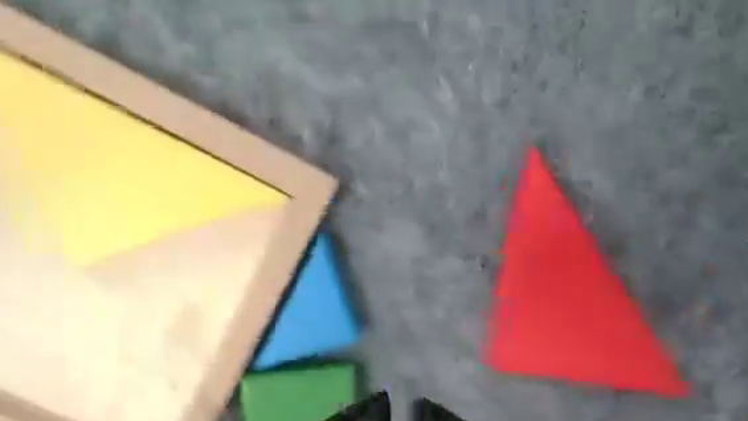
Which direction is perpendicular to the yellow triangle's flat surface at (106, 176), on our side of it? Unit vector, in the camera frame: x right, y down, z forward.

(-0.05, 0.03, -1.00)

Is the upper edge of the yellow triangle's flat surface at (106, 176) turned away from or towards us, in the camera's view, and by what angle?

0°

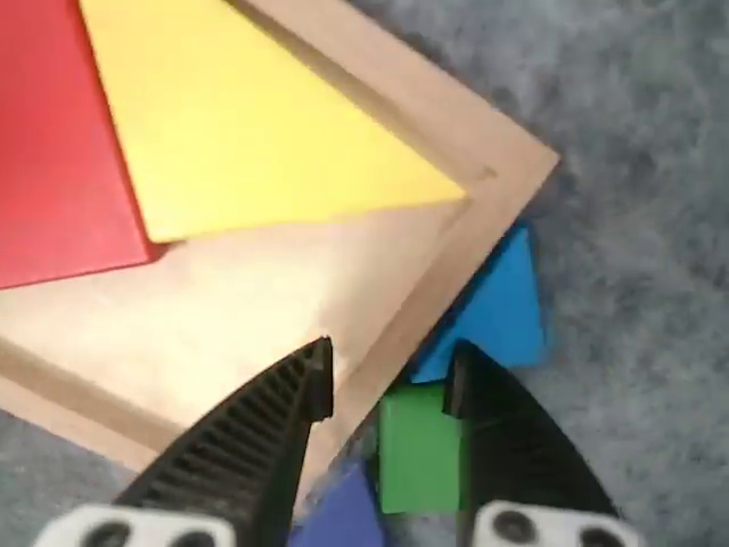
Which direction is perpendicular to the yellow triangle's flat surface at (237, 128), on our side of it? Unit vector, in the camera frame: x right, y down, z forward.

(-0.02, 0.32, -0.95)

